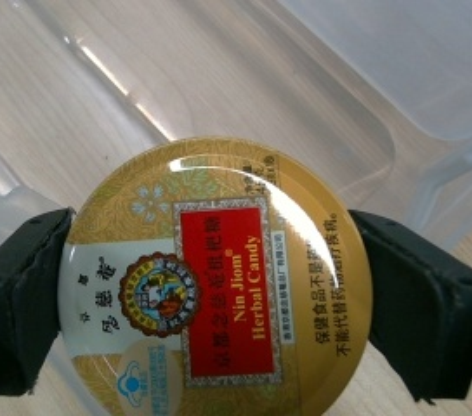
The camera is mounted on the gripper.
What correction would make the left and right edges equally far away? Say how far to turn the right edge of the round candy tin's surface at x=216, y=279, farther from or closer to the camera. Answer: turn it closer to the camera by 4 degrees
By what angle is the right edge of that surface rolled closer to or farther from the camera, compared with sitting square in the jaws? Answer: closer by 2 degrees
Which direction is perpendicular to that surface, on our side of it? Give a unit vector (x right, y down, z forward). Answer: (0.13, -0.12, -0.98)
